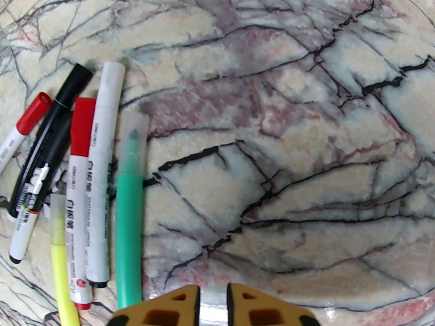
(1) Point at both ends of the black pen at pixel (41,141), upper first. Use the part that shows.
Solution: (85,67) and (10,219)
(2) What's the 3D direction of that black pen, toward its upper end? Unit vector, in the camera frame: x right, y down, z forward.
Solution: (0.55, -0.84, 0.03)
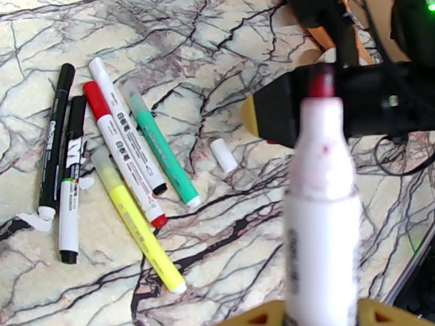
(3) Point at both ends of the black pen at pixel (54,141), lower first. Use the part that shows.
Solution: (47,220) and (68,63)
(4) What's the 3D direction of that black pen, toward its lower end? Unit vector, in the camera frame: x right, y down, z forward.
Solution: (0.08, 0.91, -0.42)
